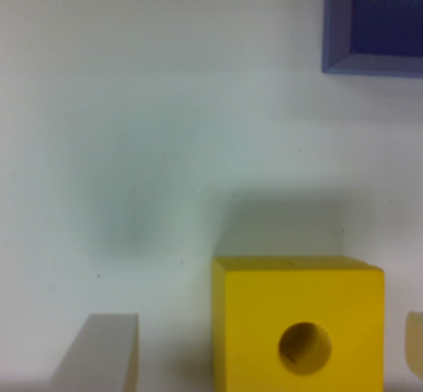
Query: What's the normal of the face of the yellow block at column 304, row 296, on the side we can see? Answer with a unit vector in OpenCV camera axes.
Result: [0.12, 0.01, -0.99]
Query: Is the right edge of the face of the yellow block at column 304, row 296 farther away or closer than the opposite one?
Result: farther away
